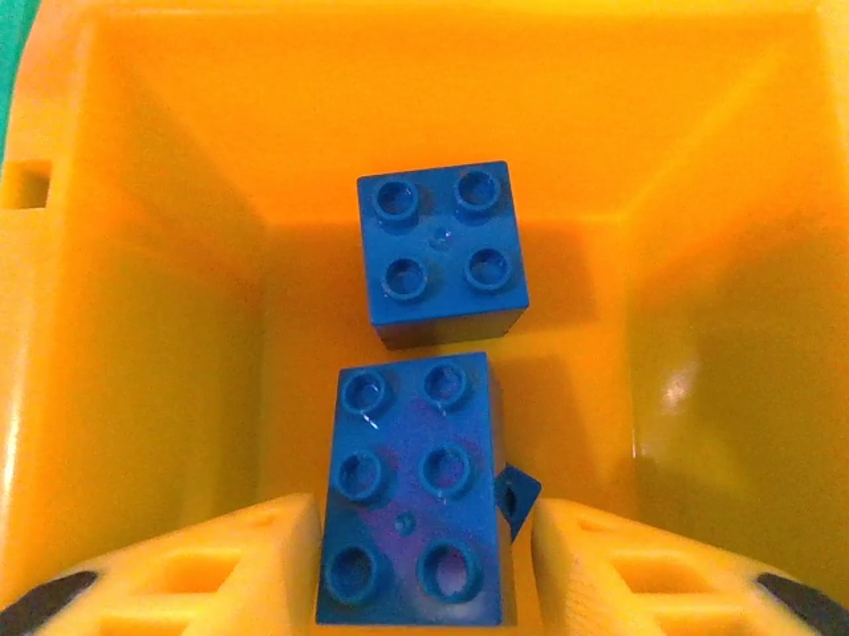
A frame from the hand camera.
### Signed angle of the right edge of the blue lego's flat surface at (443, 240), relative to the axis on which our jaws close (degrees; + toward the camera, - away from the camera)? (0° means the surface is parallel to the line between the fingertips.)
1

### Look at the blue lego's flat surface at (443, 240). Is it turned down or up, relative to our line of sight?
up

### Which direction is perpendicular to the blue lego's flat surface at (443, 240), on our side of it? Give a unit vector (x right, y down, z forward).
(-0.02, -0.16, -0.99)

